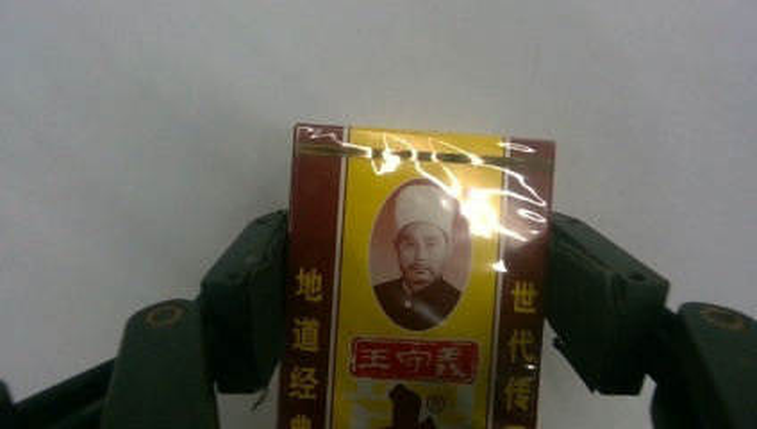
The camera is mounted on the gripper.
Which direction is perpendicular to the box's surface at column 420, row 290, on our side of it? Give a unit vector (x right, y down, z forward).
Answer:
[-0.01, 0.05, -1.00]
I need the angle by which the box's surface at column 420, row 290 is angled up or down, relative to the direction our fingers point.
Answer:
15° up.
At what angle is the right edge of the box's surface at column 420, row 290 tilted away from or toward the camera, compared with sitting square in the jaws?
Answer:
1° toward.
